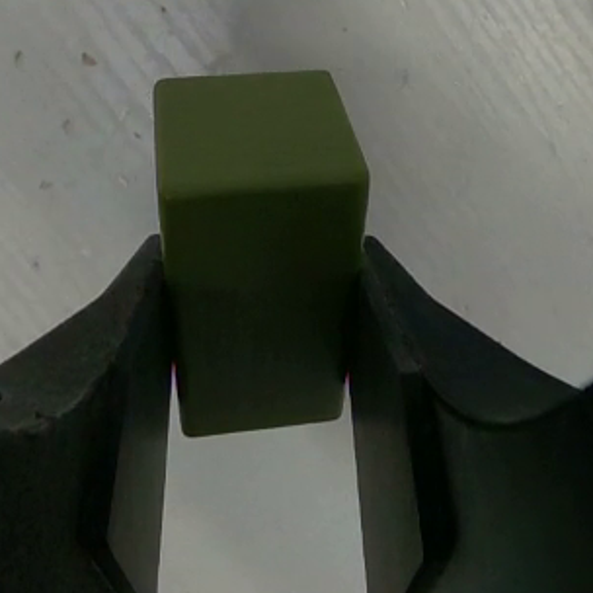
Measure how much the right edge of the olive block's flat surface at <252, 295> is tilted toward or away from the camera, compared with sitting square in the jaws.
6° away

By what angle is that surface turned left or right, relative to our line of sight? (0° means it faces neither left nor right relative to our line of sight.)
6° right

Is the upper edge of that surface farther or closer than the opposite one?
closer

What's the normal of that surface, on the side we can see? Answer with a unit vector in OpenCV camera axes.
x=0.12, y=0.71, z=-0.70

